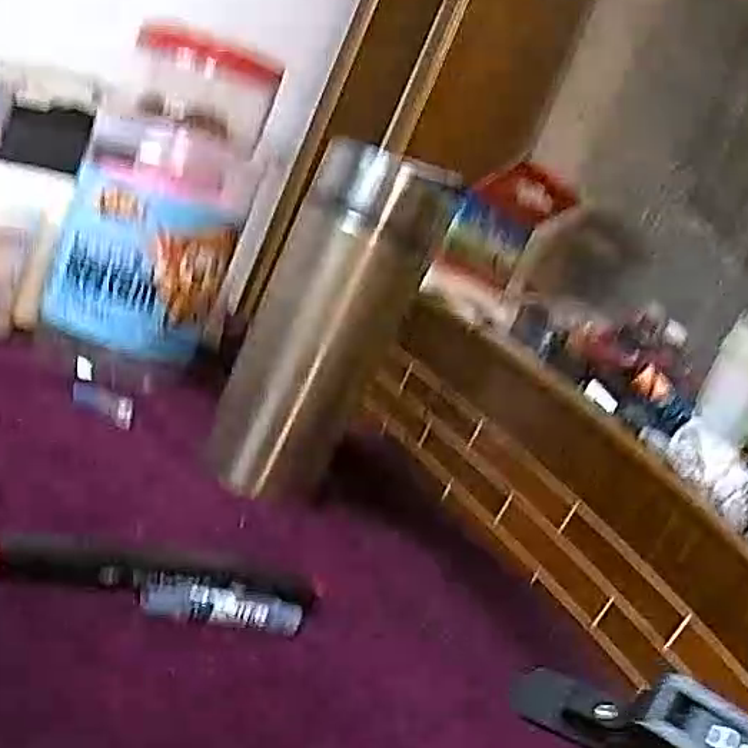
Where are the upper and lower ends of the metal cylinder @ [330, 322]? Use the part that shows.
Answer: [410, 153] and [245, 496]
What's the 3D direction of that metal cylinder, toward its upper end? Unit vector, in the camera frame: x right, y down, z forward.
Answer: (0.47, -0.87, -0.16)
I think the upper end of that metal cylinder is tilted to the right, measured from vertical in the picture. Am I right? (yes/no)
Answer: yes
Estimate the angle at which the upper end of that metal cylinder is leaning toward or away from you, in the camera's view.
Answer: 8 degrees toward me
